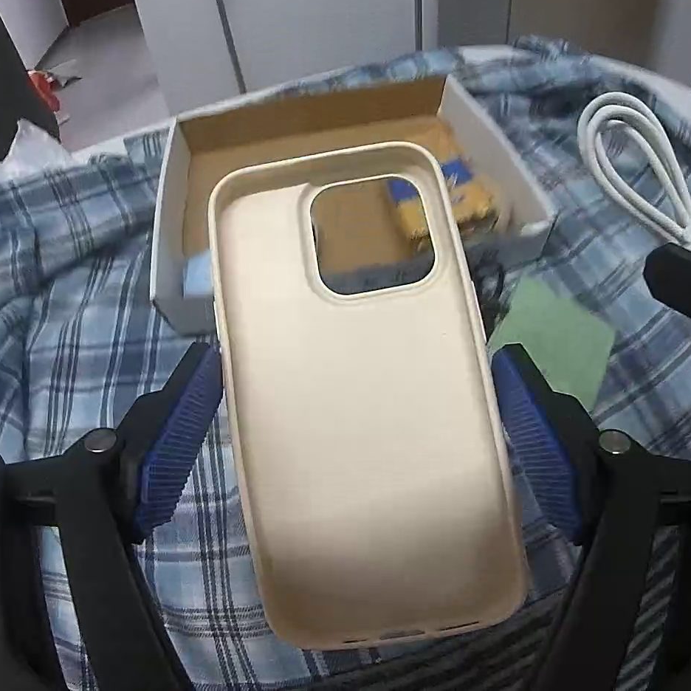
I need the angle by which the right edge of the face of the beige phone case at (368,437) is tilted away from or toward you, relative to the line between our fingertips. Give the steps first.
Normal (right, down, forward): x=-0.06, y=-0.19, z=-0.98
Line between the fingertips: x=1.00, y=0.01, z=-0.01
Result: 3 deg toward me.
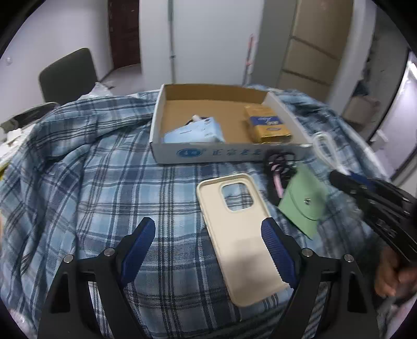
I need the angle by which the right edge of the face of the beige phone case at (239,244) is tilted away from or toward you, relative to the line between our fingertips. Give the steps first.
Normal (right, down, forward): x=0.10, y=-0.63, z=-0.77
Line between the fingertips: x=1.00, y=0.01, z=0.01
Result: 5 deg away from me.
